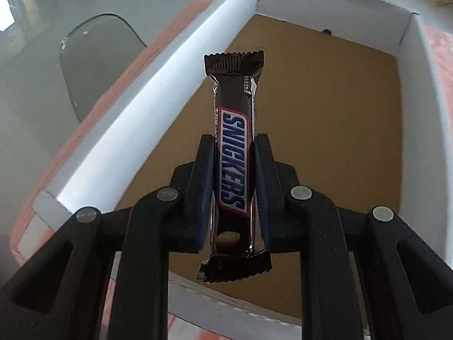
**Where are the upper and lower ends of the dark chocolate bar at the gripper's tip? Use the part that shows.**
<236, 50> and <233, 282>

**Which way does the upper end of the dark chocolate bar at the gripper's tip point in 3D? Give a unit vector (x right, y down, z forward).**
[0.02, -0.96, 0.29]

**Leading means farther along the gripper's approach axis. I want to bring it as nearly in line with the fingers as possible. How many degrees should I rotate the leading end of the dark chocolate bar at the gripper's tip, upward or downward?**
Turn it down by 37°.

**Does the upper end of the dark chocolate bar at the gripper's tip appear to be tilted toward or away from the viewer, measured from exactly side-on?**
Away.

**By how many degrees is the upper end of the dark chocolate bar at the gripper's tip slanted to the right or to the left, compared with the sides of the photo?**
Right by 1°.

